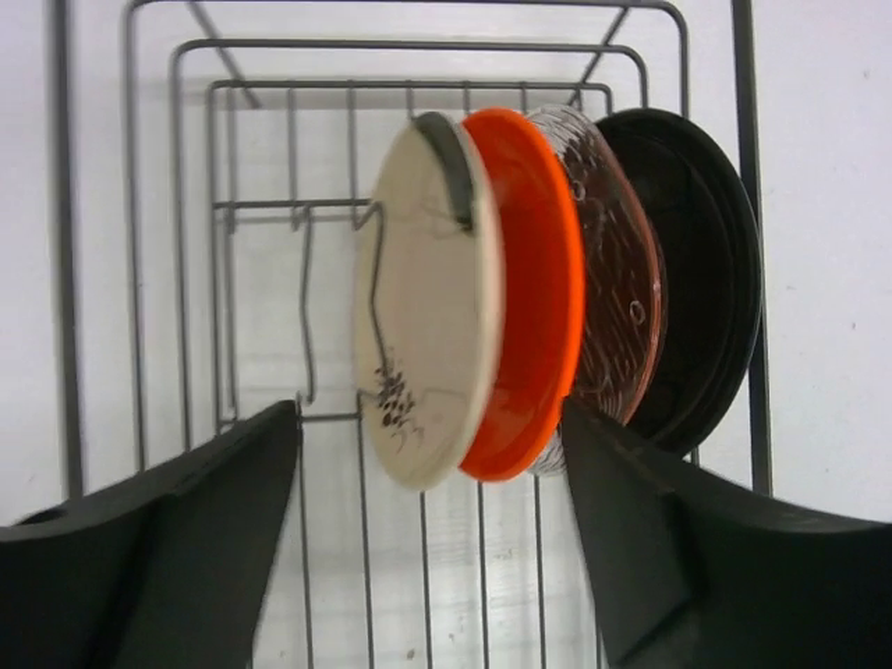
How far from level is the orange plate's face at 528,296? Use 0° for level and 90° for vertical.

65 degrees

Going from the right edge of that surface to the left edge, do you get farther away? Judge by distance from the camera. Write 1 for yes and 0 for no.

1

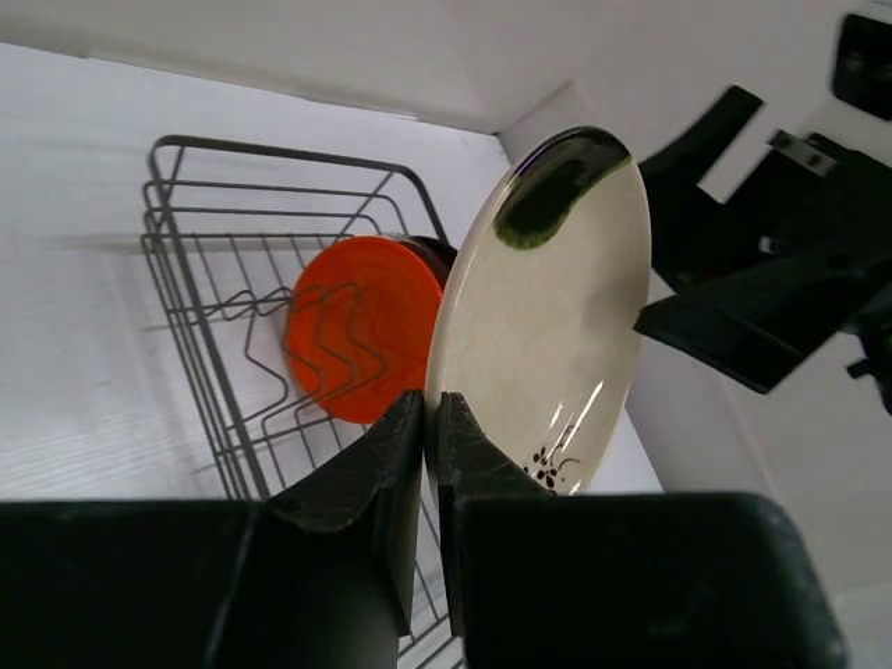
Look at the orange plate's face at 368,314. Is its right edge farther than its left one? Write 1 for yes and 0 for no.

0

